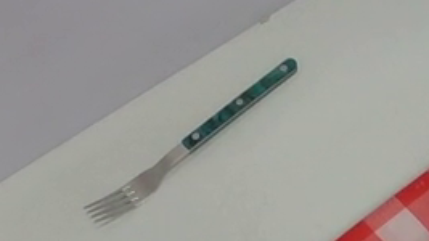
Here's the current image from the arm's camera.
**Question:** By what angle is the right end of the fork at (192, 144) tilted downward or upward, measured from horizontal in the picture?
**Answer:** up by 39°

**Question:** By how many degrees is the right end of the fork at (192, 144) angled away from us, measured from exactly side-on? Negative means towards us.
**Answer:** 3

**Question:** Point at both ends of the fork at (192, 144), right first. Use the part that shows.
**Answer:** (295, 60) and (96, 223)

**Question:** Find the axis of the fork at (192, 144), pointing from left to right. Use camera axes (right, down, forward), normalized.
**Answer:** [0.78, -0.62, 0.10]

